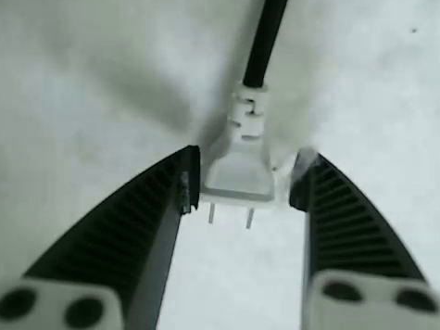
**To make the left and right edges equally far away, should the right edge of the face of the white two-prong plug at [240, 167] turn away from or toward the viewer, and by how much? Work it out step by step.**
Normal (right, down, forward): x=0.01, y=0.63, z=-0.78
Result: Turn it 3° toward the viewer

